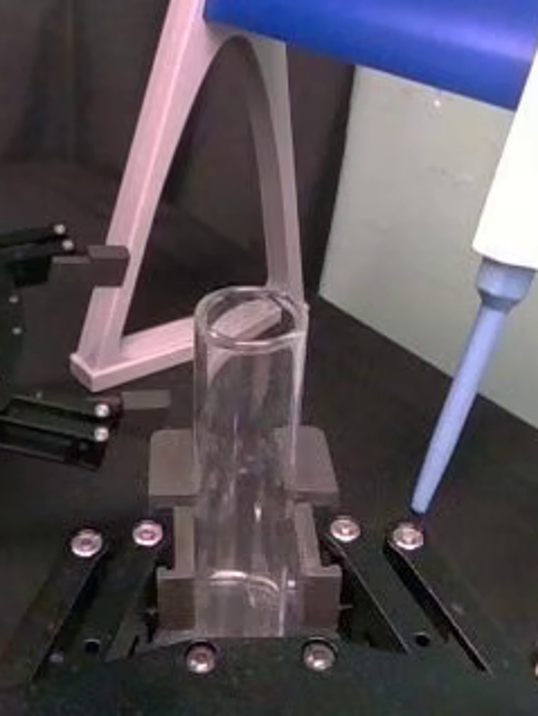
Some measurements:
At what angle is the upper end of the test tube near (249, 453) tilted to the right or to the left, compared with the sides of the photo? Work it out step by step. Ends: upper (248, 287); lower (249, 637)
Result: 0 deg.
